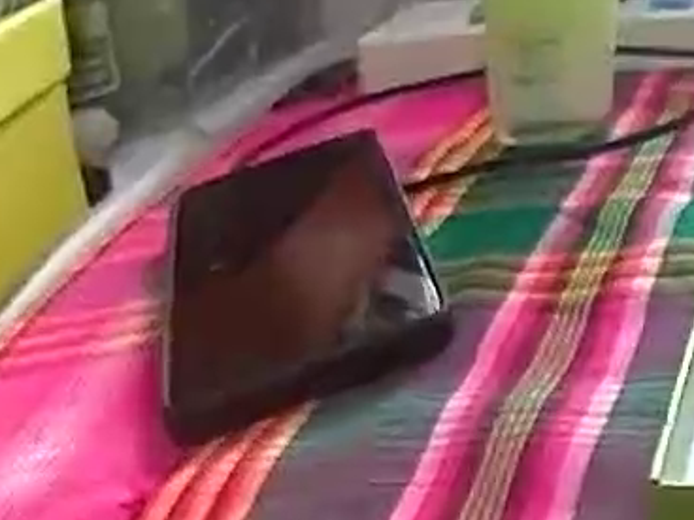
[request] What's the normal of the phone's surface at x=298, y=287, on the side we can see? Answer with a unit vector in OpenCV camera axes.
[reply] [-0.21, -0.89, -0.41]
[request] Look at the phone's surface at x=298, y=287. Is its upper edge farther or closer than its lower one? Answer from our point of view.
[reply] Farther.
